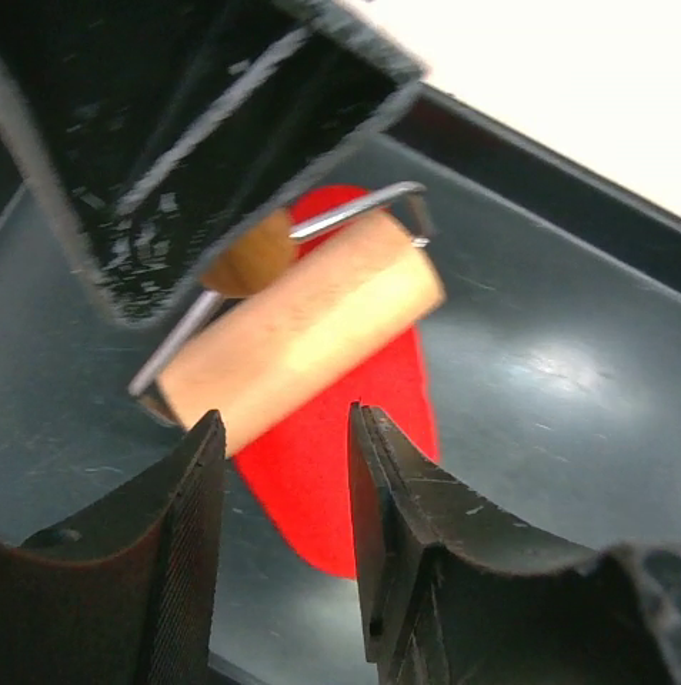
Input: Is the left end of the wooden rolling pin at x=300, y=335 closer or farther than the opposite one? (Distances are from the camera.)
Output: Closer
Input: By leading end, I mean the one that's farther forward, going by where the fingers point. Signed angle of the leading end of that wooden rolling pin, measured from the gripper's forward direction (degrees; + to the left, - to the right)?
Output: -54
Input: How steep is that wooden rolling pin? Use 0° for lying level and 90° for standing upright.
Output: 2°
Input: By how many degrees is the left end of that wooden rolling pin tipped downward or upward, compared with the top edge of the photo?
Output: 37° down
